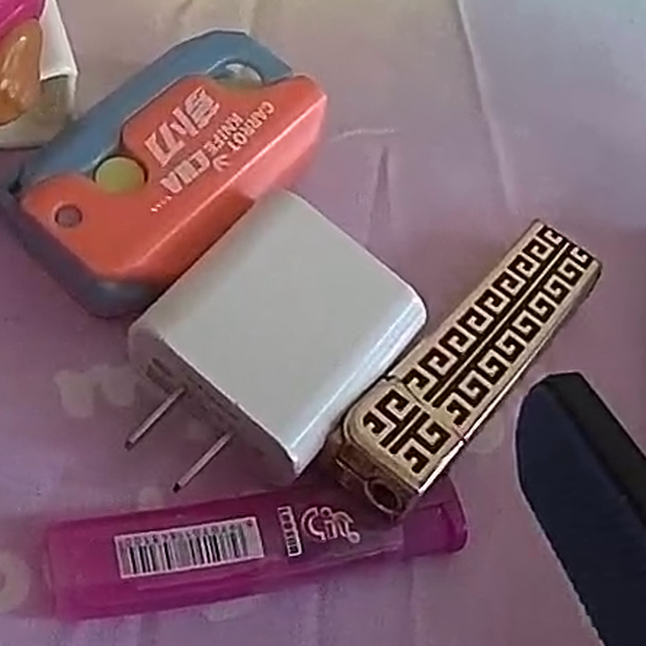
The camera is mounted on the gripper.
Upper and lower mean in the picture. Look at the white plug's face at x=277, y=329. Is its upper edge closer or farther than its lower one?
Farther.
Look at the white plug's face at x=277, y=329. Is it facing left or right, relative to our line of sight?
Right.
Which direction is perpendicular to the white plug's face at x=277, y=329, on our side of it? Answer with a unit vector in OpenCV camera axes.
(0.25, -0.34, -0.91)
